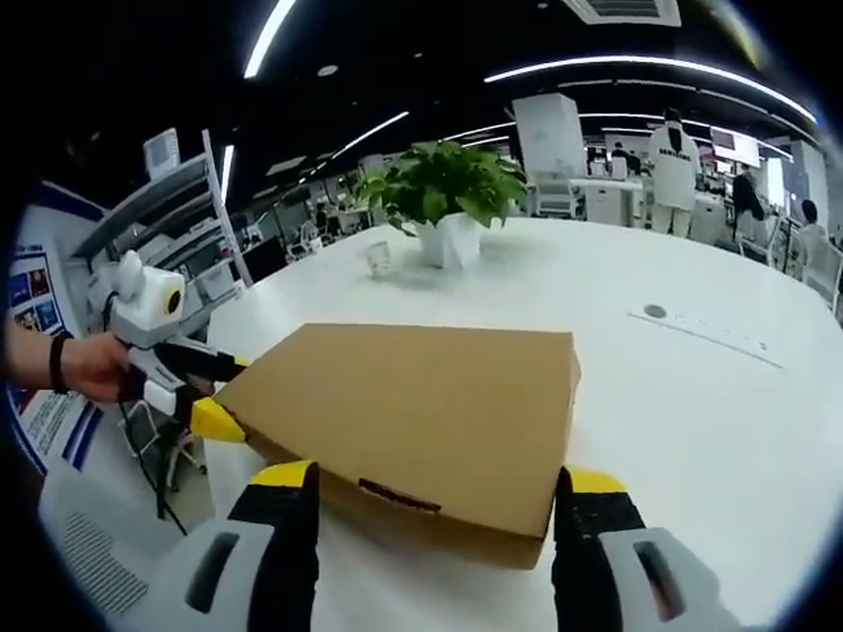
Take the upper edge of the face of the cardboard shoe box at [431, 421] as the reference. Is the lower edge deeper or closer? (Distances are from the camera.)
Closer.

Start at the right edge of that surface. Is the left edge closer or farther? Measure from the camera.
Farther.

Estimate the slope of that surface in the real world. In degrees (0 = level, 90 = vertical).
5 degrees.

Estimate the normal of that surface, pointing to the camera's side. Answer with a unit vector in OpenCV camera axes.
[-0.21, -0.90, -0.38]

